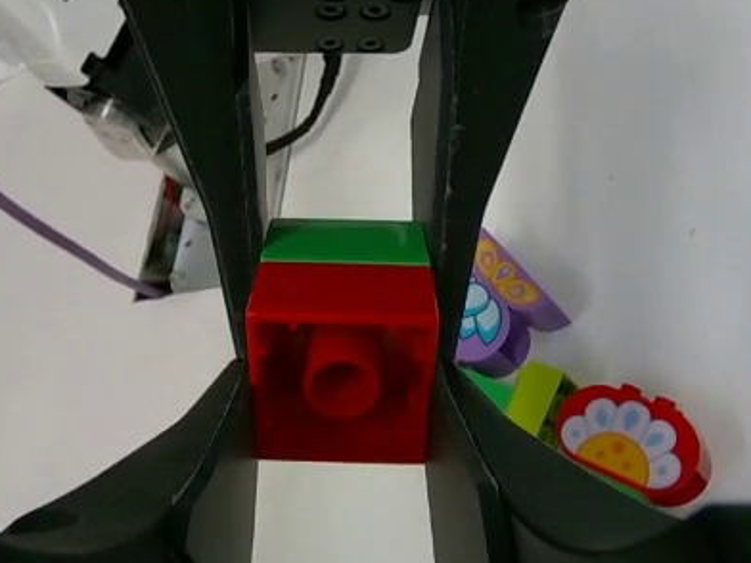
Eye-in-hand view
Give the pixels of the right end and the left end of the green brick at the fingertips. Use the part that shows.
x=428, y=246 and x=263, y=238
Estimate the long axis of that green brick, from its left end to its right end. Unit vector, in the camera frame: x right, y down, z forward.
[1.00, 0.05, 0.03]
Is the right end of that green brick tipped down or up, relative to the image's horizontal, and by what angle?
down by 3°
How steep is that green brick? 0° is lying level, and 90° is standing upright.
32°
